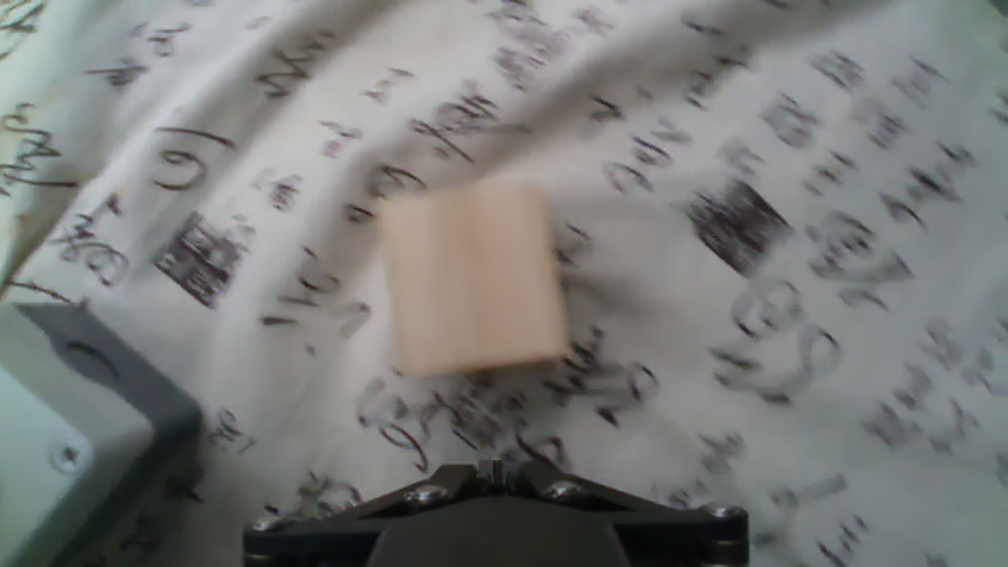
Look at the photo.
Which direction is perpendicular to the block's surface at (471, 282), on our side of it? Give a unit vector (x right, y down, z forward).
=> [-0.01, -0.05, -1.00]
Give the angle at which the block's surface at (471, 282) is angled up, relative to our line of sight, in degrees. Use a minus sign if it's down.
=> 3
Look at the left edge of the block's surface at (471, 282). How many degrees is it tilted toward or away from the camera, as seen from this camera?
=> away by 3°
